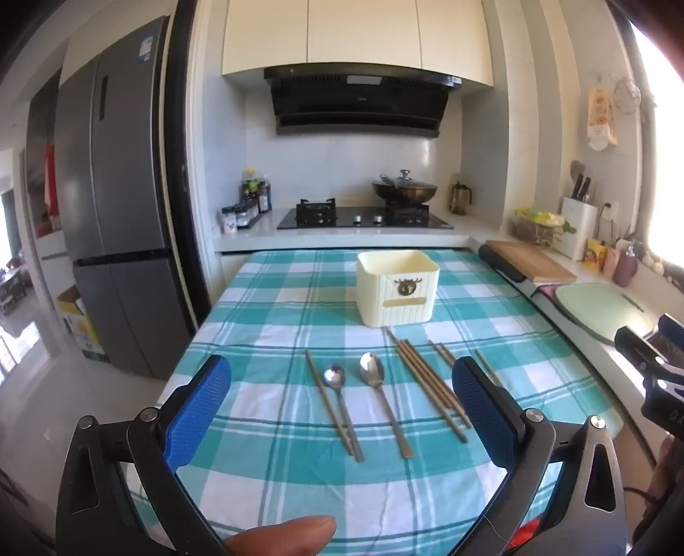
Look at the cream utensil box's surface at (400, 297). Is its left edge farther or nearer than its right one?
Nearer
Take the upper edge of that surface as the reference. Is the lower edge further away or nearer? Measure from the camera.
Further away
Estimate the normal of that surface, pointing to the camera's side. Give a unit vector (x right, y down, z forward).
x=0.13, y=0.45, z=-0.89
